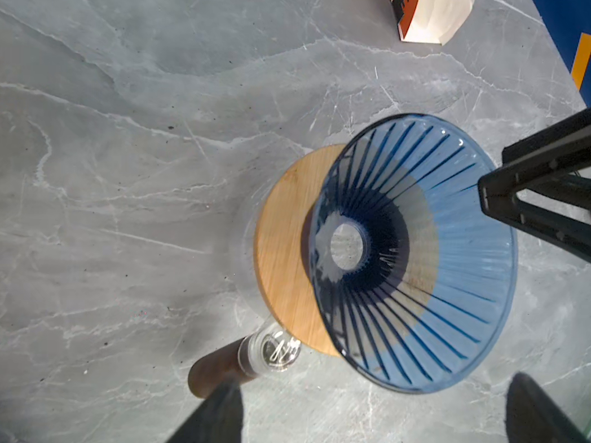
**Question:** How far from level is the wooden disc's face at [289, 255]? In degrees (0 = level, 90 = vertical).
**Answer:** 1°

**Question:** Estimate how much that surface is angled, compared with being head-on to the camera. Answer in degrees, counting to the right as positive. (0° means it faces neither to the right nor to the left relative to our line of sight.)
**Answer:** 13

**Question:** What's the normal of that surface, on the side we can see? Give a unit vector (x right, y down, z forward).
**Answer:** x=0.23, y=-0.10, z=-0.97

